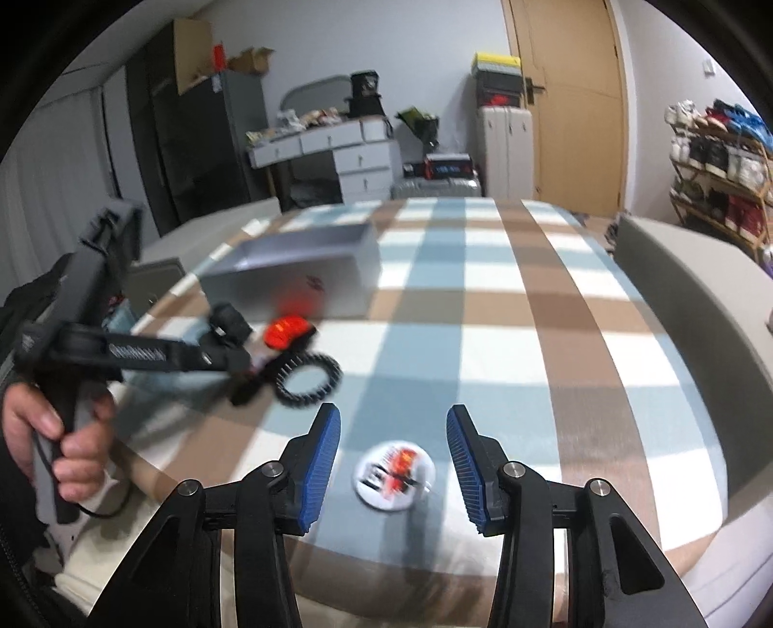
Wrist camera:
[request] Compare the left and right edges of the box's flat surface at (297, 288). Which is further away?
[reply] Left
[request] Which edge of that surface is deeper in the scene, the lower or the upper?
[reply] Lower
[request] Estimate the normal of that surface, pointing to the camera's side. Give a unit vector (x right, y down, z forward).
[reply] x=-0.13, y=0.56, z=-0.82
